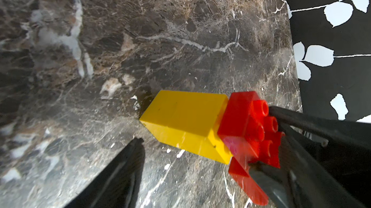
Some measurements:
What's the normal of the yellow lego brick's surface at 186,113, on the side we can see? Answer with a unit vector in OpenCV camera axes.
[-0.52, -0.55, -0.65]
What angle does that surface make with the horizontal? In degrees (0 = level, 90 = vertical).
87°
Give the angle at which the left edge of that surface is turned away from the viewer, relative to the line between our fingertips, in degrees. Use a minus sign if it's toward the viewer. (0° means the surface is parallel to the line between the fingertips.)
26
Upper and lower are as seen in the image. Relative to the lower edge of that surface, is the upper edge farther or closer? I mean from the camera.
farther
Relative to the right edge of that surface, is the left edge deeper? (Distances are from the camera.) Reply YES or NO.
YES
